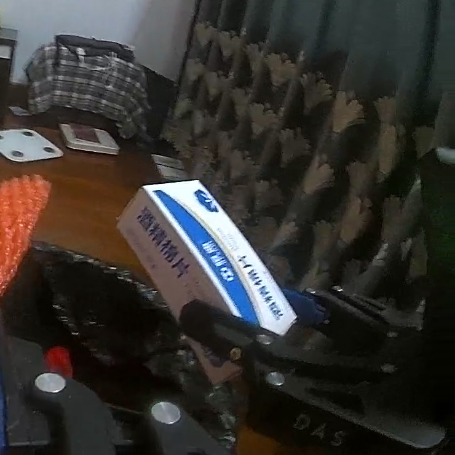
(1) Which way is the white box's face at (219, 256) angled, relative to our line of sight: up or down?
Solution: up
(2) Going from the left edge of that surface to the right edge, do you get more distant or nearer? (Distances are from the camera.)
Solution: more distant
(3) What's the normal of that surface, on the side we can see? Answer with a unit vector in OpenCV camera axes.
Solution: [0.62, -0.64, -0.45]
